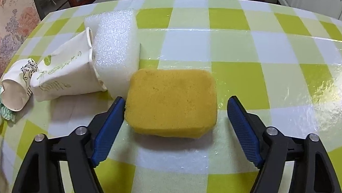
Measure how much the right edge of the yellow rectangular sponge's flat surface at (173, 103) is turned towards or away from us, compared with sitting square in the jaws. 4° towards us
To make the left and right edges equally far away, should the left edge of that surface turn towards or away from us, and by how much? turn it 5° towards us
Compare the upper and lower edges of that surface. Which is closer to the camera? the lower edge
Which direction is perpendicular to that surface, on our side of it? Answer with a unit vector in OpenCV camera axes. (-0.10, -0.37, -0.92)
